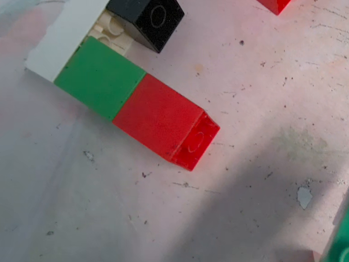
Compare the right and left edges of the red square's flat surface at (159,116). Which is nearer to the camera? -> Right
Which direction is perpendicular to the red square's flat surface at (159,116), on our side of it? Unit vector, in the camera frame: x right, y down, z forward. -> x=-0.39, y=-0.22, z=-0.90
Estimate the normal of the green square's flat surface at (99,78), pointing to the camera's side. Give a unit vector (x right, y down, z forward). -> x=-0.39, y=-0.23, z=-0.89
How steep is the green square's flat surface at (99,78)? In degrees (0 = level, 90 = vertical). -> 1 degree
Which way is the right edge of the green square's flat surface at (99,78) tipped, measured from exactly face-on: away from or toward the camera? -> Toward
